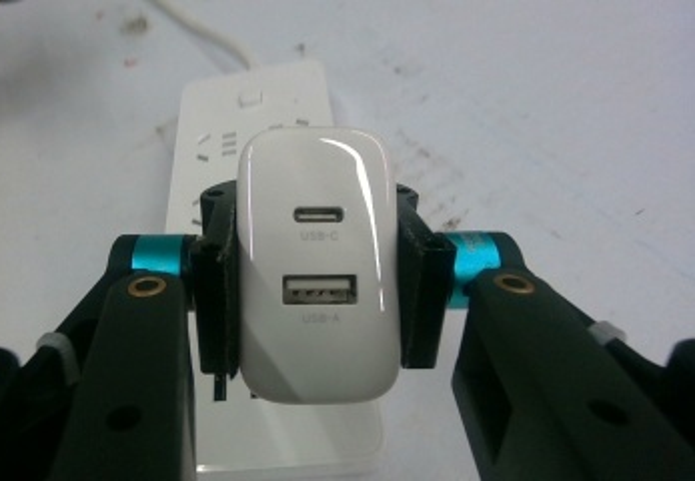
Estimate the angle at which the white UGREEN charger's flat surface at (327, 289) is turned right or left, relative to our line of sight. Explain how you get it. Normal (right, down, forward): [0.10, -0.11, -0.99]
Result: 3 deg right
